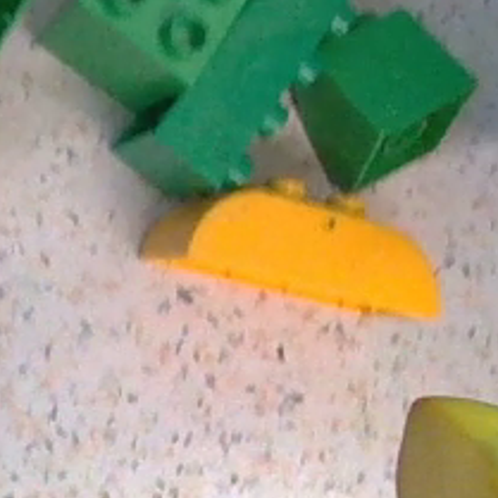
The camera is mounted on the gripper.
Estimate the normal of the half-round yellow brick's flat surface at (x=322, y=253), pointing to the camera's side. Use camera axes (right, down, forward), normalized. [0.42, 0.02, -0.91]
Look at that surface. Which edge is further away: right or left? Right.
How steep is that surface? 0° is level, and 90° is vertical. 3 degrees.
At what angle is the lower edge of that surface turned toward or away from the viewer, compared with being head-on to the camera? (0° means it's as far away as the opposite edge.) Away by 1 degree.
